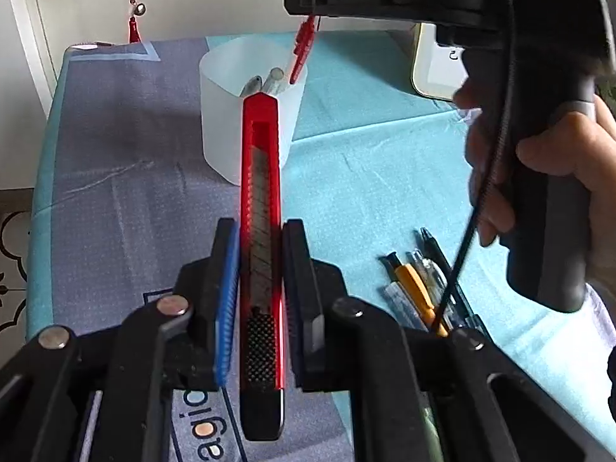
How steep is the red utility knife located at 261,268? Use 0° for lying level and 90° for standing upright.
12°
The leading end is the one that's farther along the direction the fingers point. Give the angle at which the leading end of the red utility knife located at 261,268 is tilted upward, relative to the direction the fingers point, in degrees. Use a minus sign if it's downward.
41
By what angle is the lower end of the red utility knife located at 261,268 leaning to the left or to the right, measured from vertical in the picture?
0°
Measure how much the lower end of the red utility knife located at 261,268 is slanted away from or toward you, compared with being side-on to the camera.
Toward by 17°
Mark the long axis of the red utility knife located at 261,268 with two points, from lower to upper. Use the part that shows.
263,440 and 260,92
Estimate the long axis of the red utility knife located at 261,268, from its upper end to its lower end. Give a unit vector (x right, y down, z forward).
x=0.06, y=0.94, z=-0.32
